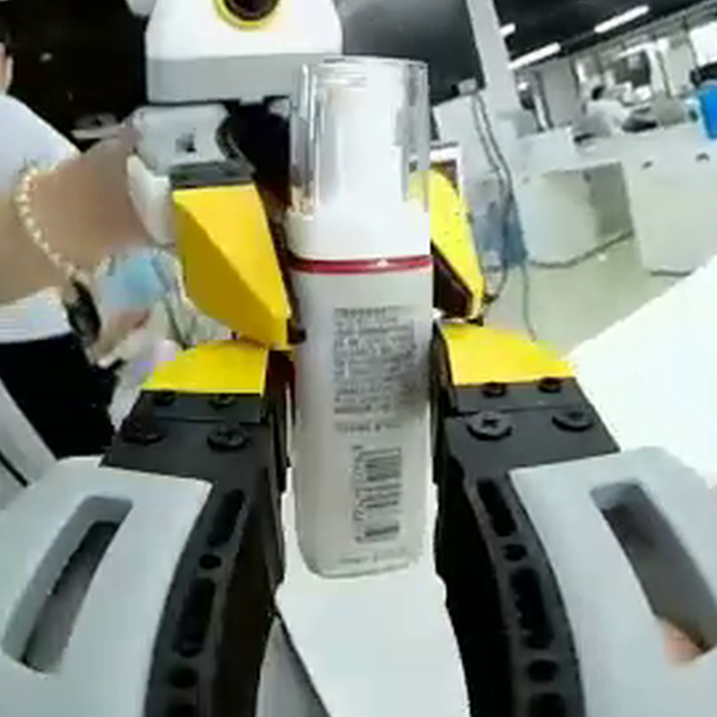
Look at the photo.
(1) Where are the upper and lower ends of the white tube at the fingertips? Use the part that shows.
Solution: x=357, y=59 and x=363, y=575
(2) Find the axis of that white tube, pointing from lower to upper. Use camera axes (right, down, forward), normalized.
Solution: x=-0.01, y=-0.94, z=-0.34
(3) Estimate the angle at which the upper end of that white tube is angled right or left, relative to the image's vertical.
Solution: 1° left
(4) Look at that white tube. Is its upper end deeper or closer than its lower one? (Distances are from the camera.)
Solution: Closer
